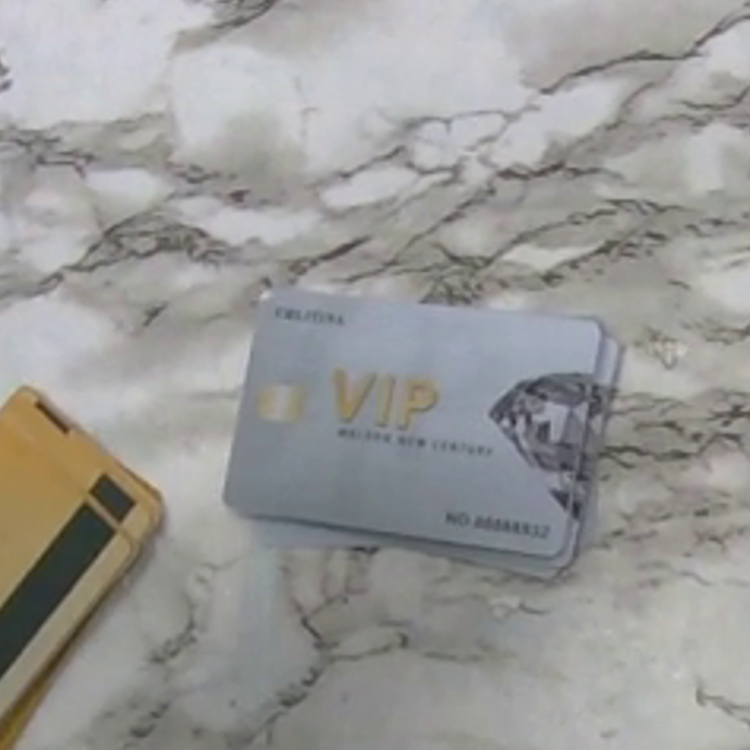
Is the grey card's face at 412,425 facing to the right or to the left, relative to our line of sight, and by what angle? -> 23° left
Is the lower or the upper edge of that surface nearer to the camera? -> Lower
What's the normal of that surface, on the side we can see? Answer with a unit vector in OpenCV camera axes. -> [-0.40, -0.29, -0.87]
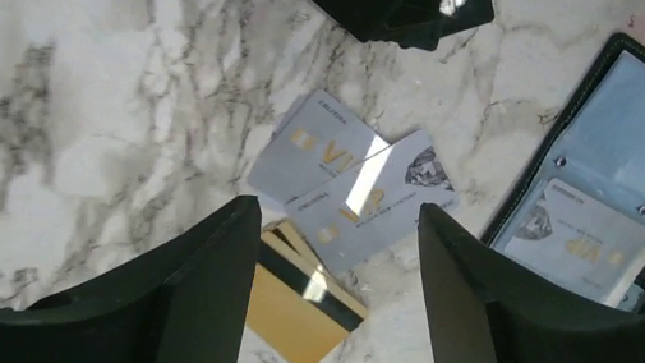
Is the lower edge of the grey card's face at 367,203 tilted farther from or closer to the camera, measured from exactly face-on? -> Farther
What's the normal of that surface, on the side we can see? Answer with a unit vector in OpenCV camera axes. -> [0.10, 0.36, -0.93]
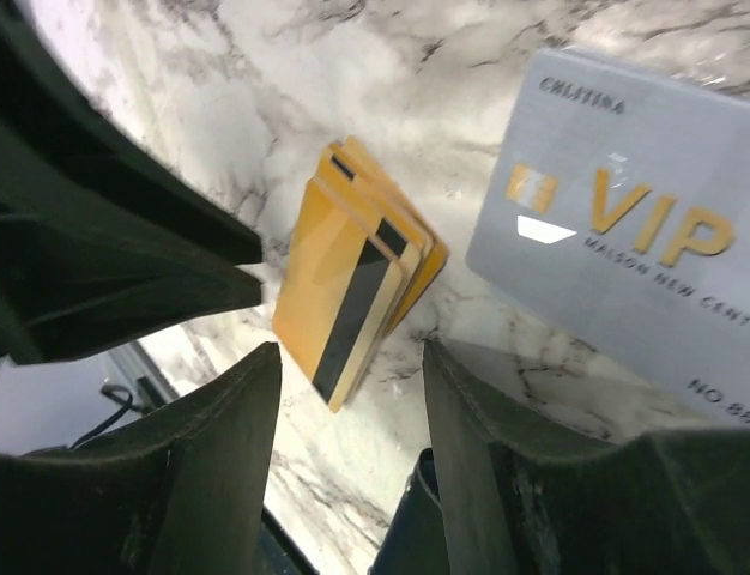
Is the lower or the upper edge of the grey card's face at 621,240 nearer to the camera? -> Upper
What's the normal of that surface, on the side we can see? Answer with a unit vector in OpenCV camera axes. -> [-0.73, 0.26, -0.63]
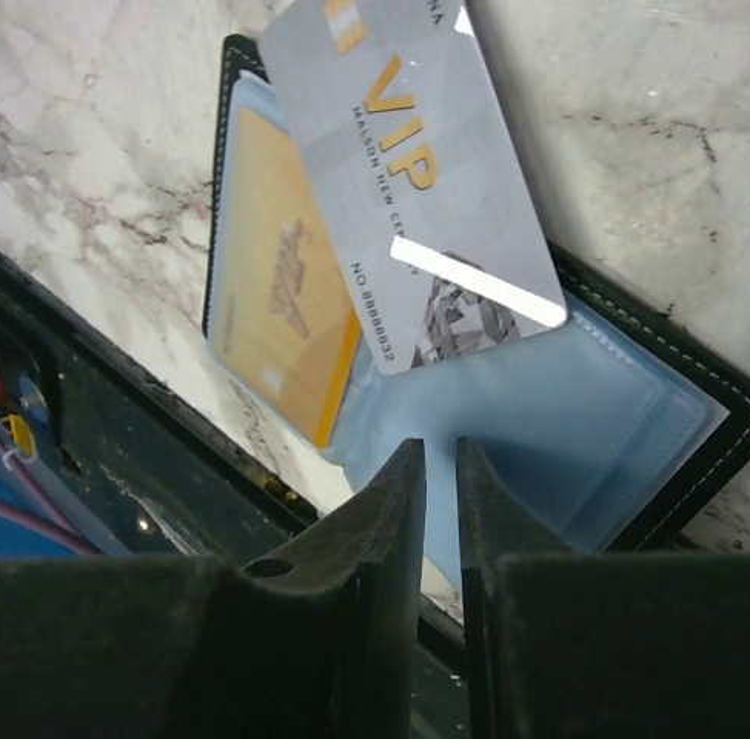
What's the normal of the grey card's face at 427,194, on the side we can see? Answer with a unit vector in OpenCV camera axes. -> [-0.63, 0.28, -0.73]
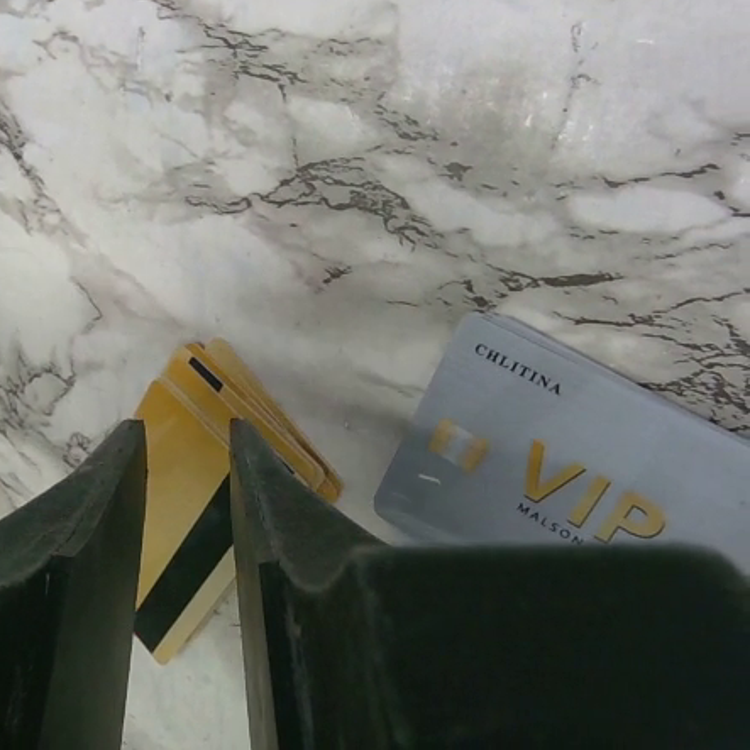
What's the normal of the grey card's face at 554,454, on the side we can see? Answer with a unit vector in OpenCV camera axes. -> [-0.40, 0.21, -0.89]
